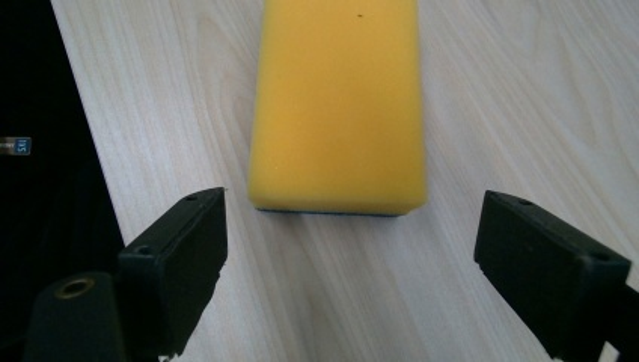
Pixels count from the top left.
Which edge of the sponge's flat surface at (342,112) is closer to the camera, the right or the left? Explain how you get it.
Normal (right, down, forward): (0.08, -0.23, -0.97)
Result: Left.
